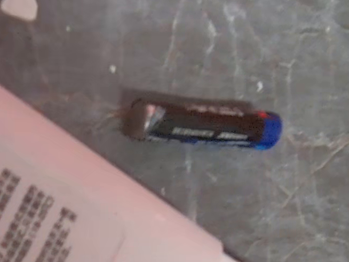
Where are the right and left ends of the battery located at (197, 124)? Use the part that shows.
(281, 133) and (124, 116)
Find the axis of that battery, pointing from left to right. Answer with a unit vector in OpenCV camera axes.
x=0.90, y=0.13, z=0.42
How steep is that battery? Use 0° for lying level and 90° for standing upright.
7 degrees
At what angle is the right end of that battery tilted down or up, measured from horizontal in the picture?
6 degrees down
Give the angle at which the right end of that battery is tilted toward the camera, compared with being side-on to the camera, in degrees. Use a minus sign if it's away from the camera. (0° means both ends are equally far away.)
-29
